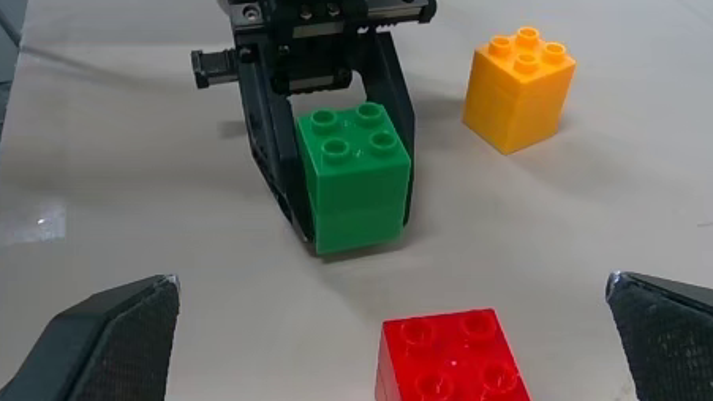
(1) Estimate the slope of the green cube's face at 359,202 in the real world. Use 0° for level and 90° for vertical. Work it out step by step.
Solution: Normal (right, down, forward): x=0.25, y=0.67, z=-0.70
Up: x=0.05, y=-0.73, z=-0.68
Result: 90°
